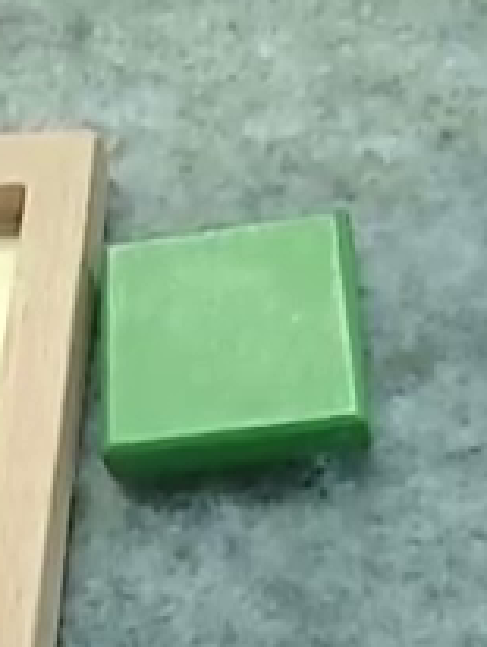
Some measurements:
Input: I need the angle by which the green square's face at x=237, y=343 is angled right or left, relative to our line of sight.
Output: left by 12°
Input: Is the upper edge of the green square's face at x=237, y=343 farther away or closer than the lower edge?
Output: farther away
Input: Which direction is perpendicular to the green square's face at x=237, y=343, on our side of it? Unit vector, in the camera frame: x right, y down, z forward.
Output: (-0.17, -0.55, -0.81)
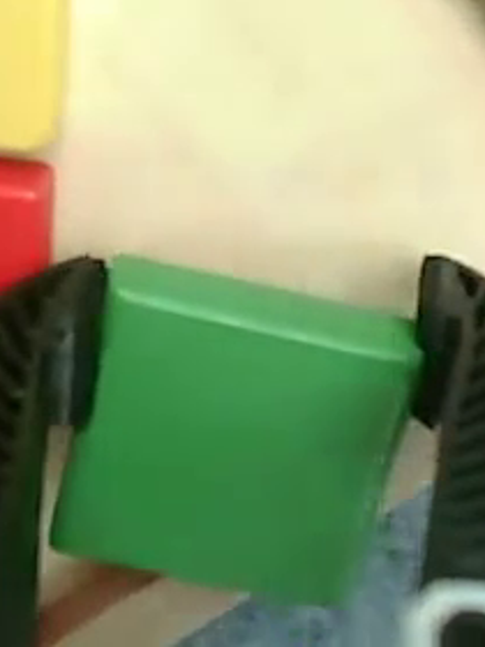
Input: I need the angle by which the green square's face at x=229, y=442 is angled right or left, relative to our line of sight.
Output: left by 2°
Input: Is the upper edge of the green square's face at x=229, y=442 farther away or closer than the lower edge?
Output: closer
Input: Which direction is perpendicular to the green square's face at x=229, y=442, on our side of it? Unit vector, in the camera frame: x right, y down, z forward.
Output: (-0.02, 0.49, -0.87)
